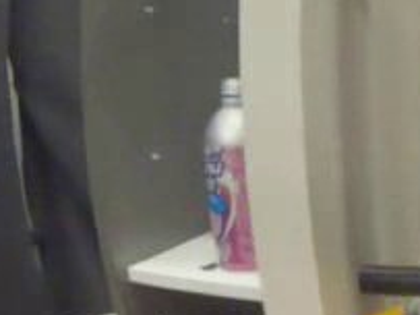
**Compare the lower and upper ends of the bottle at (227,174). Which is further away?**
Lower.

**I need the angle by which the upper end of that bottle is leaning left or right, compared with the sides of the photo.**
3° left.

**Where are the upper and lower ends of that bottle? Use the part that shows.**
(225,77) and (234,271)

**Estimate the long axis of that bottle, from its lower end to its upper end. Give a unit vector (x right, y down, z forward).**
x=-0.02, y=-0.98, z=-0.20

